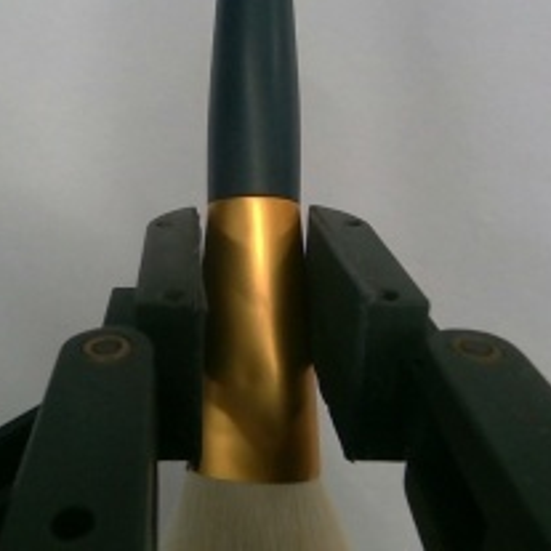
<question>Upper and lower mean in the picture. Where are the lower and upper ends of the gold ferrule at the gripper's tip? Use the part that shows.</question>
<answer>[266, 481] and [250, 199]</answer>
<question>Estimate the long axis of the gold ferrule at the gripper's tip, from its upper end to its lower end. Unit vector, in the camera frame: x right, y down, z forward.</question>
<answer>[0.06, 0.99, -0.14]</answer>
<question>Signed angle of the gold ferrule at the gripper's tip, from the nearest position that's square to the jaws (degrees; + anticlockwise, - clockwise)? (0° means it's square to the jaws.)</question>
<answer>3</answer>
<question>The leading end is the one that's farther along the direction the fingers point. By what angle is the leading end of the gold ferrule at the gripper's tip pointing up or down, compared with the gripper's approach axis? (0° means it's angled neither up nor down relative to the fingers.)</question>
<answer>Up by 59 deg.</answer>
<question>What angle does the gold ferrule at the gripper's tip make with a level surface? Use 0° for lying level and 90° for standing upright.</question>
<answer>4 deg.</answer>
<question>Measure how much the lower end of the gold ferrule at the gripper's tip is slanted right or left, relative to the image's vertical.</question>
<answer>Right by 3 deg.</answer>
